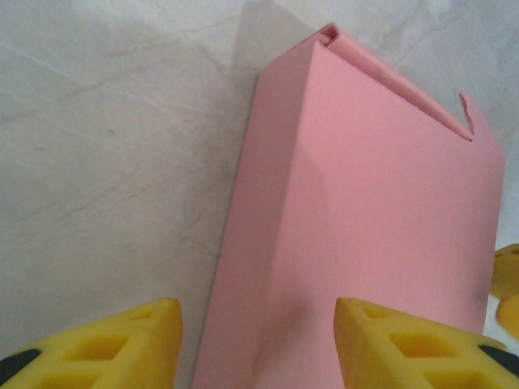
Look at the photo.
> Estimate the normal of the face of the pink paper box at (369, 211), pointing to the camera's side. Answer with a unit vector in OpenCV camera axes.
x=0.53, y=0.01, z=-0.84
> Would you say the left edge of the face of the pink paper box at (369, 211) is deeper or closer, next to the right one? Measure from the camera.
closer
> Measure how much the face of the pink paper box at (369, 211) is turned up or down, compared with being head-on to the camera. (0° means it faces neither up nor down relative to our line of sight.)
down by 4°
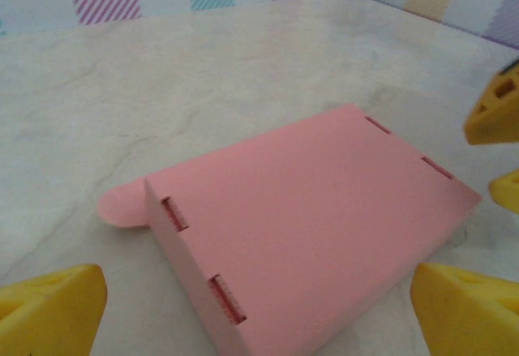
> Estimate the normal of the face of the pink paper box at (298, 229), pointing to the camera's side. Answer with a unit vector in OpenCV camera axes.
x=0.13, y=-0.69, z=-0.71
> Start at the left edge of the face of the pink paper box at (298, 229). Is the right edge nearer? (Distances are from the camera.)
no
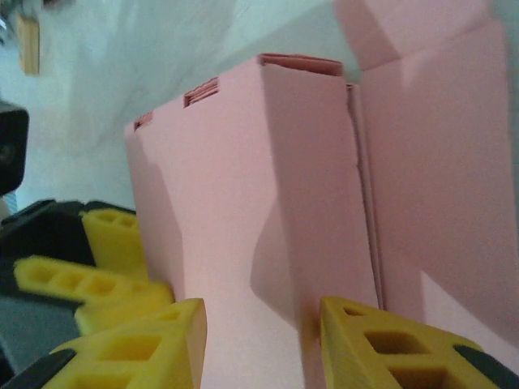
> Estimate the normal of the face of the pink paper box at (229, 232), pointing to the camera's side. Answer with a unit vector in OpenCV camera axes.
x=-0.70, y=0.14, z=-0.70
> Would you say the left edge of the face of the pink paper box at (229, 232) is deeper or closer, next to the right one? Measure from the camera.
deeper
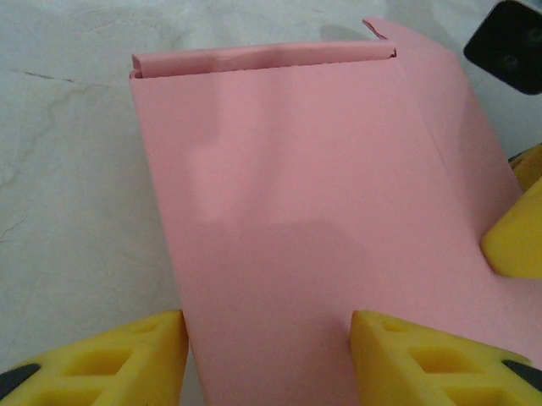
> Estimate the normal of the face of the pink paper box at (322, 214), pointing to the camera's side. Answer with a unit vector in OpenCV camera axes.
x=0.25, y=-0.35, z=-0.90
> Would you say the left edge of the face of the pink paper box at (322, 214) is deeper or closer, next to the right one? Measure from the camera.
closer
